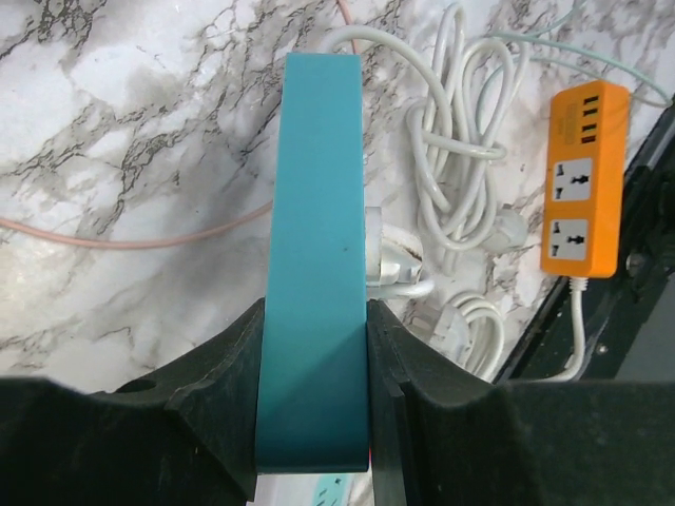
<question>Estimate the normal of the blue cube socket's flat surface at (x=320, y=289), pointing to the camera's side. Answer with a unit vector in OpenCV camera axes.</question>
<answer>[-0.01, -0.40, -0.92]</answer>
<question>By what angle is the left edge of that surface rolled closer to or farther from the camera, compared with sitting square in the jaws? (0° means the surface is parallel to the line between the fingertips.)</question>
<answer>0 degrees</answer>
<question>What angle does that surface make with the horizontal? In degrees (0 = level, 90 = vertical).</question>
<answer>38 degrees</answer>
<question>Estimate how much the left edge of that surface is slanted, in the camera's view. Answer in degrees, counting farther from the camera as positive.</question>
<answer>3</answer>
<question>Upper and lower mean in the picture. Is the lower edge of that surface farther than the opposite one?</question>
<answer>No</answer>
